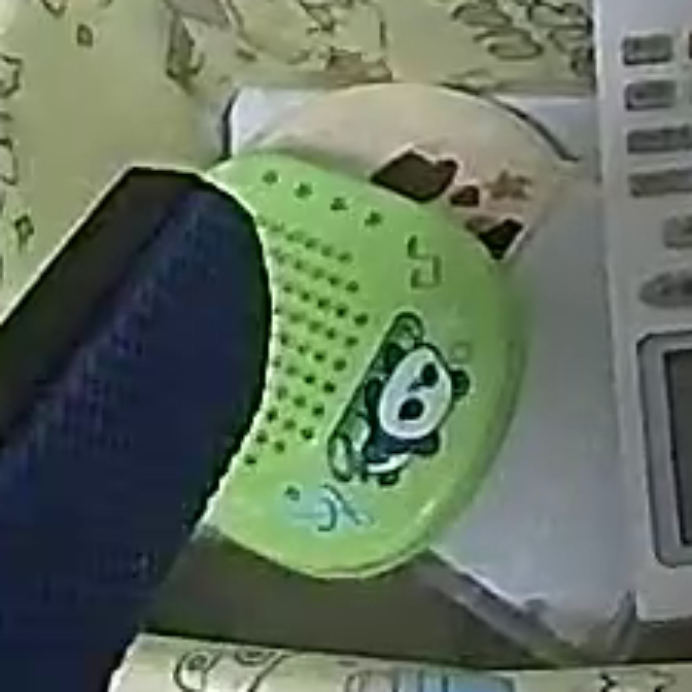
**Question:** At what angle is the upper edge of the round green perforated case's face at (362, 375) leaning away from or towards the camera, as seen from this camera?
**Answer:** away from the camera by 20°

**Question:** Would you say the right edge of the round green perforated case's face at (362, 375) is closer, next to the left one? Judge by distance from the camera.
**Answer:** yes

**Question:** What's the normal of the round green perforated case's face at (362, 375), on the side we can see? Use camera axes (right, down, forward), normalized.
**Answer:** x=-0.53, y=-0.31, z=-0.79

